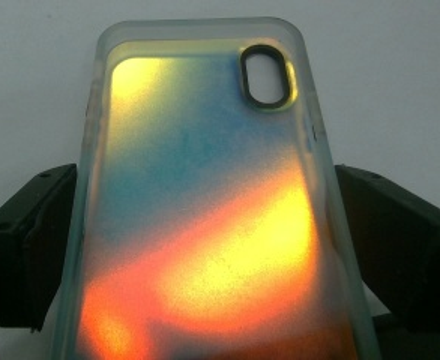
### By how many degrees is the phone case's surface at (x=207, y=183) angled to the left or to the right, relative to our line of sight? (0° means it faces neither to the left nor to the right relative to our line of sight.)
right by 5 deg

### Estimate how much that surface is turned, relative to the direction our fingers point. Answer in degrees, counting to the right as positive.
-2

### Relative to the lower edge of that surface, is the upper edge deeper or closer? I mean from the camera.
deeper

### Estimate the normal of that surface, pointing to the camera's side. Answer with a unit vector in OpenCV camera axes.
[0.12, -0.35, -0.93]

